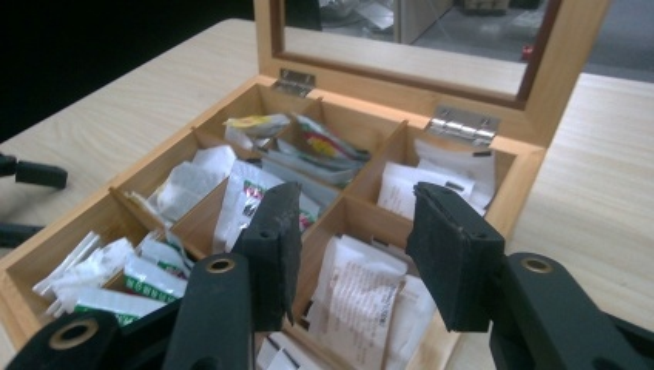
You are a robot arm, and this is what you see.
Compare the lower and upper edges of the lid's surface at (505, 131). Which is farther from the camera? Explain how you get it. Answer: Normal (right, down, forward): x=-0.60, y=0.39, z=-0.70
Result: lower
